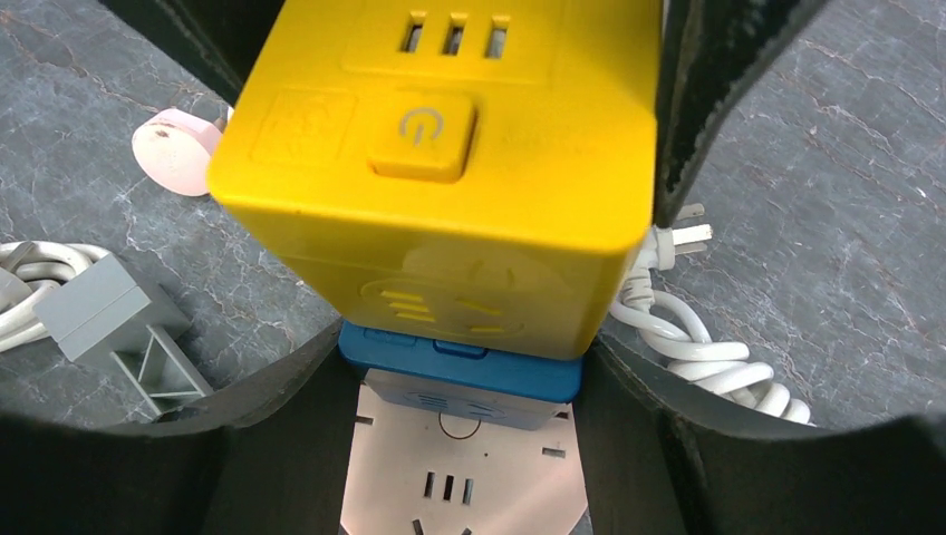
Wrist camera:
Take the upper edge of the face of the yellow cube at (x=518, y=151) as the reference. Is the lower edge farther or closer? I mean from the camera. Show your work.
Normal (right, down, forward): x=-0.07, y=-0.33, z=-0.94
Result: closer
